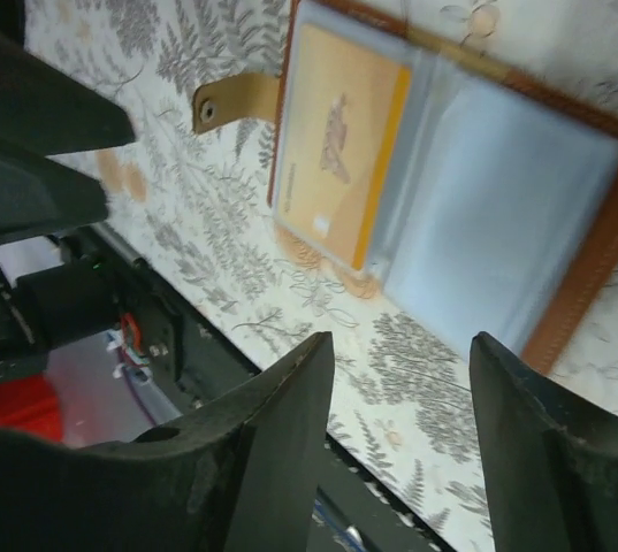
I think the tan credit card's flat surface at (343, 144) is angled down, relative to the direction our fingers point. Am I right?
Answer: no
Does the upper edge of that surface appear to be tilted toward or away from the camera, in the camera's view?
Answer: toward
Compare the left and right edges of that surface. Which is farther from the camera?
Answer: the left edge
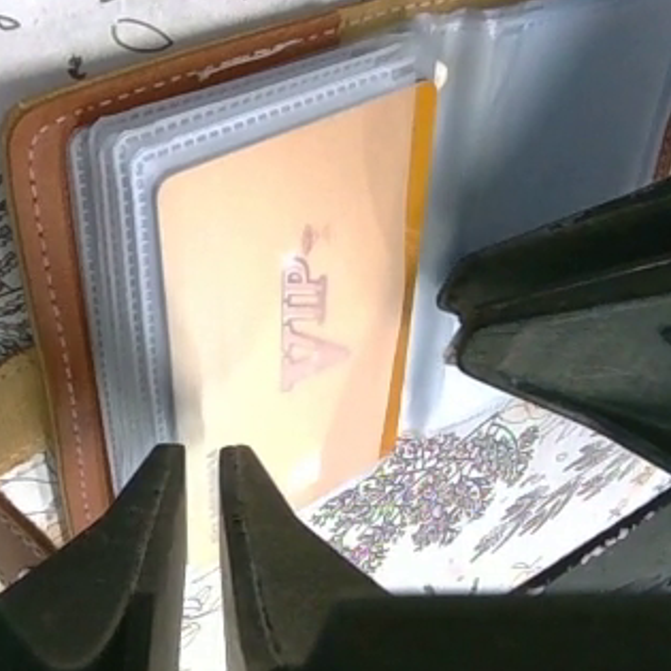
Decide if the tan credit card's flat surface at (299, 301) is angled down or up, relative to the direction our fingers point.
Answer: up
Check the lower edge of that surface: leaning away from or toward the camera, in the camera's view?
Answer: away
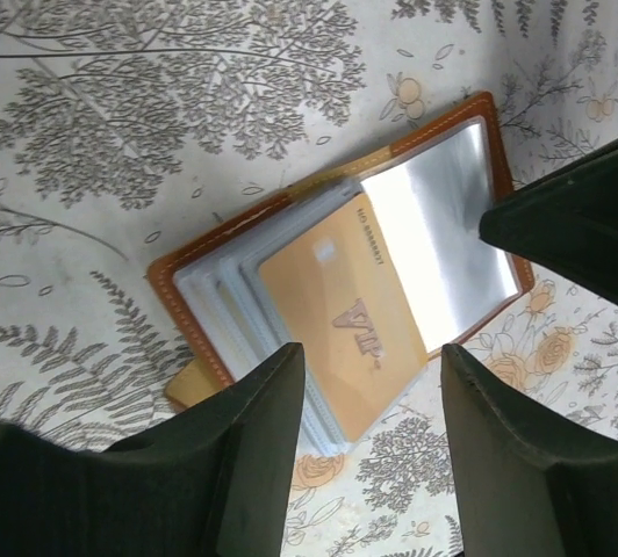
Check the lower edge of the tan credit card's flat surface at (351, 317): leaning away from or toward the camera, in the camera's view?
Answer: away
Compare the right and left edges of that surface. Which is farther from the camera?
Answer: the right edge
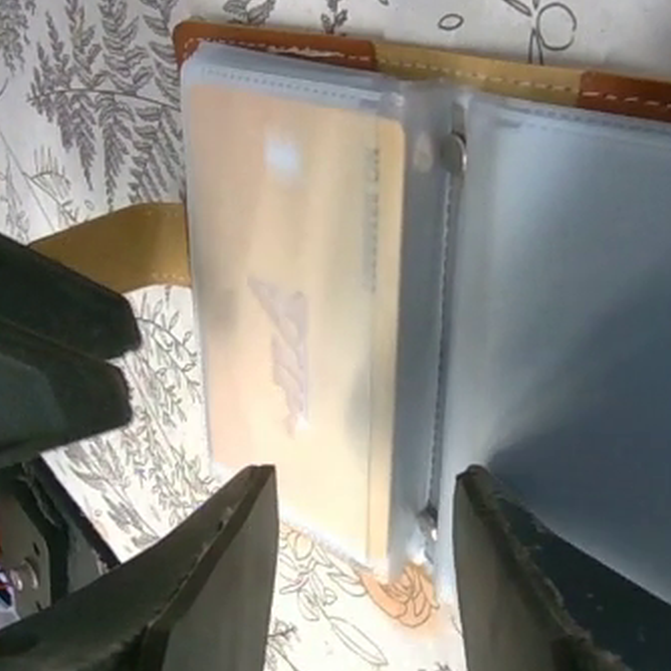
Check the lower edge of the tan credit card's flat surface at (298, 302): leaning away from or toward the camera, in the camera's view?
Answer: away
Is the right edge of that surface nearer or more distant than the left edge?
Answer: nearer
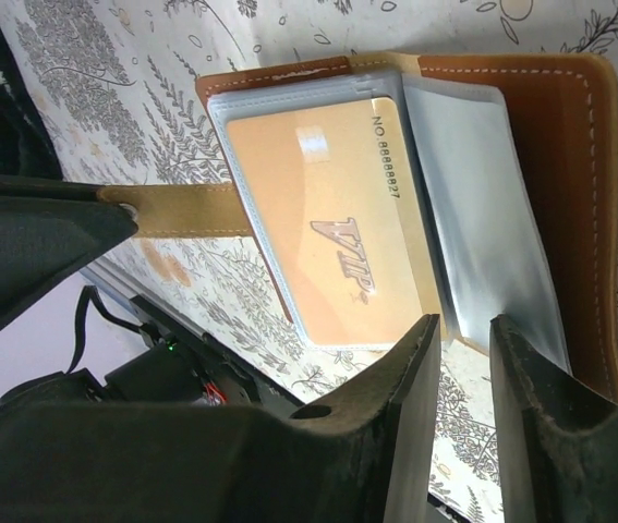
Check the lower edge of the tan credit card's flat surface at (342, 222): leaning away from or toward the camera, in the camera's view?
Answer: away
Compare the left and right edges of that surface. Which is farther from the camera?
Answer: the left edge
